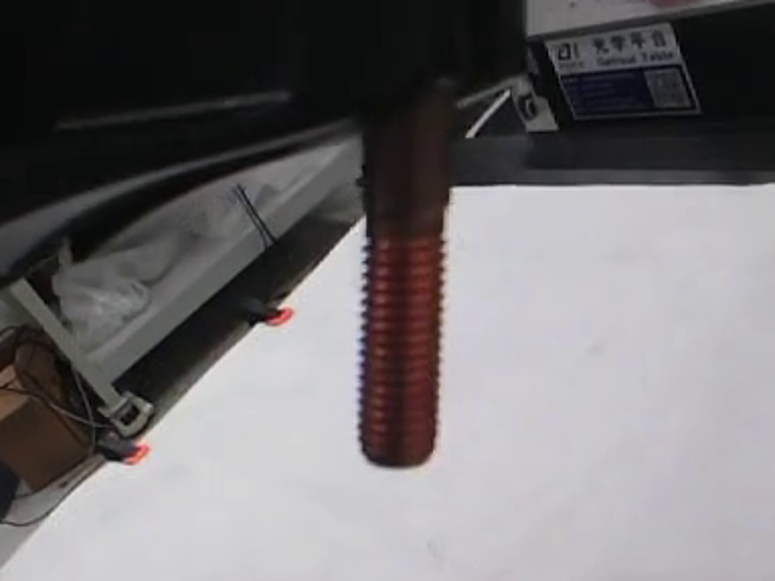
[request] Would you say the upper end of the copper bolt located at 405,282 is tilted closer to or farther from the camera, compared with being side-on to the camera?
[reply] closer
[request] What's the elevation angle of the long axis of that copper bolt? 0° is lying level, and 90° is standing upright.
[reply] 56 degrees
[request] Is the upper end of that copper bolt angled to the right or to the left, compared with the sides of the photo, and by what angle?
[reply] 2 degrees right
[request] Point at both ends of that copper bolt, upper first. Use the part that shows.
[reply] 410,84 and 400,467
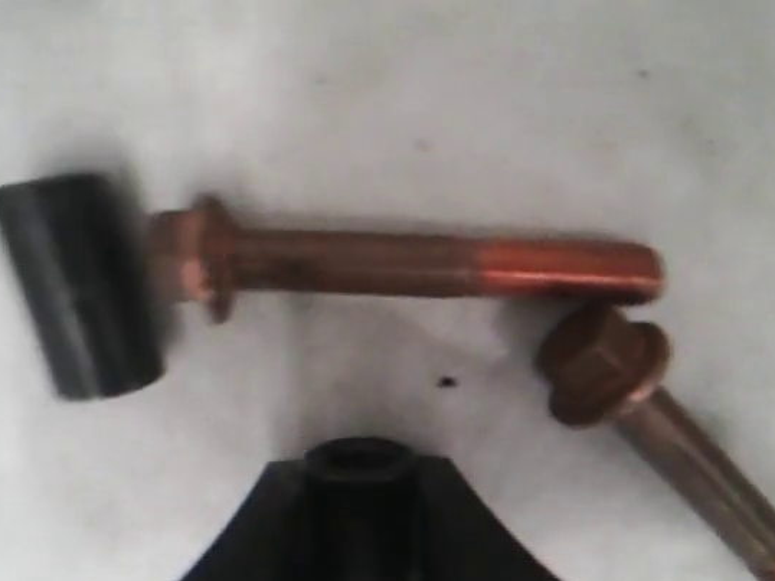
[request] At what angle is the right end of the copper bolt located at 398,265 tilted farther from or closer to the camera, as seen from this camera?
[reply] 3 degrees farther
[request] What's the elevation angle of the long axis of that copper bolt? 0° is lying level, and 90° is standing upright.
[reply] 0 degrees
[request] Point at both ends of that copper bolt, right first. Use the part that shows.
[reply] 663,272 and 151,258
